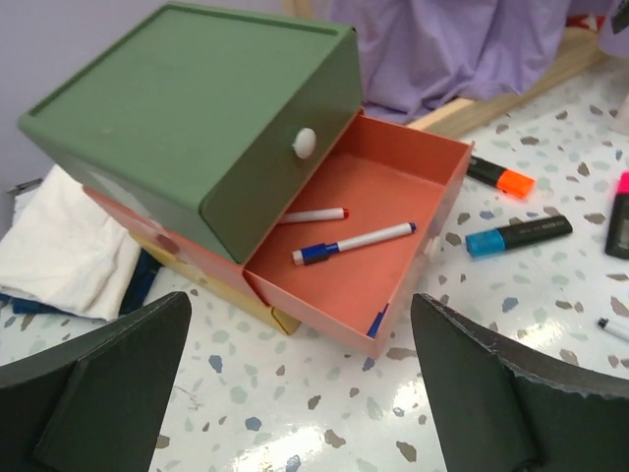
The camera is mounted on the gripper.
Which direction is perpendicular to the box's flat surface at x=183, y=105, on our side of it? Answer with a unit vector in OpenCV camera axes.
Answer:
[-0.19, -0.54, -0.82]
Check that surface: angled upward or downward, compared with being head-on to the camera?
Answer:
up
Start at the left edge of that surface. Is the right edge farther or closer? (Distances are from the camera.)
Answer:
closer
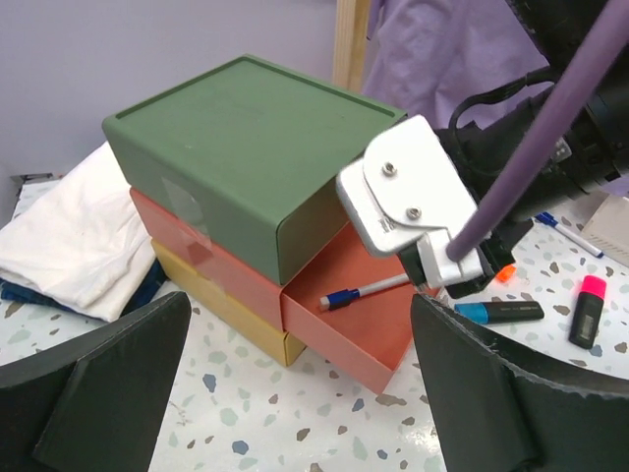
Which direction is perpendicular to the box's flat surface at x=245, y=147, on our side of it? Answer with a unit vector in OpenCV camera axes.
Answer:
[0.02, -0.67, -0.74]
